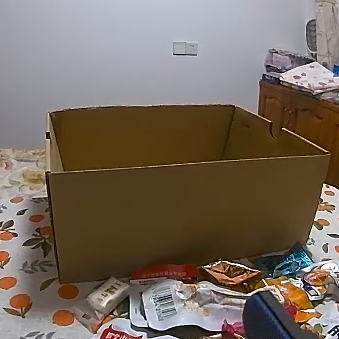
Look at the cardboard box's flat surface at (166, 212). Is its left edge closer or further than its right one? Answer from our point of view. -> Closer.
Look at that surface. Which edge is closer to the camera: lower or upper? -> The upper edge.
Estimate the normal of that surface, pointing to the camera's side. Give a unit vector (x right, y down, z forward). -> x=0.32, y=0.42, z=-0.85
